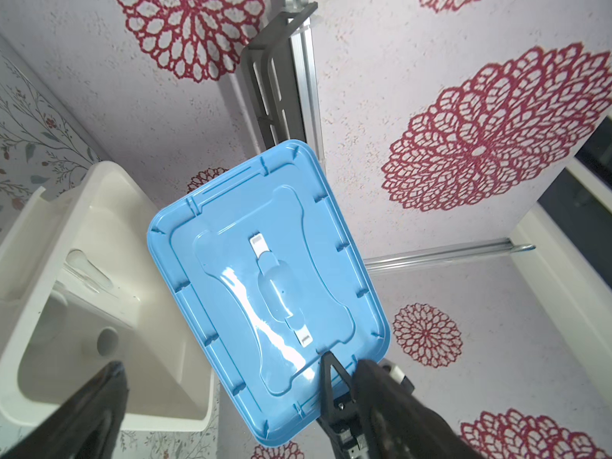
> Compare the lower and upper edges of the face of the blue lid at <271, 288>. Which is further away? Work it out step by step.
Normal (right, down, forward): [0.48, 0.08, -0.87]
Result: the lower edge
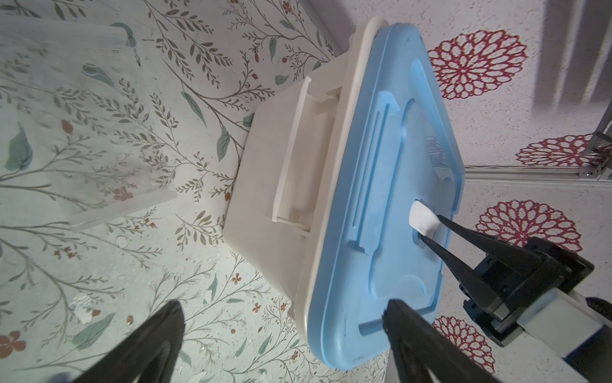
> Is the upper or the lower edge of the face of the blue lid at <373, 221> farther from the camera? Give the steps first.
Normal (right, down, forward): [0.76, 0.09, -0.64]
Result: the lower edge
